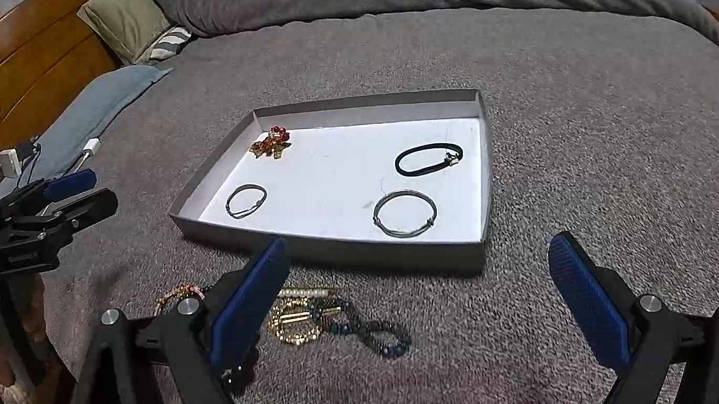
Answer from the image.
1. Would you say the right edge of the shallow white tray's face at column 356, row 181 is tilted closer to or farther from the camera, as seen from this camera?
Closer
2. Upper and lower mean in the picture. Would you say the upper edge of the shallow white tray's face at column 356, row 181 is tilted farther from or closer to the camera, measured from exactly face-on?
Farther
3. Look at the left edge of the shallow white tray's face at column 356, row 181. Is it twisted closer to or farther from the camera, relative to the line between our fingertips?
Farther
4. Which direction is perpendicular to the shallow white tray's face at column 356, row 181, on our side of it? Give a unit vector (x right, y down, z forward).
x=-0.27, y=-0.67, z=-0.70
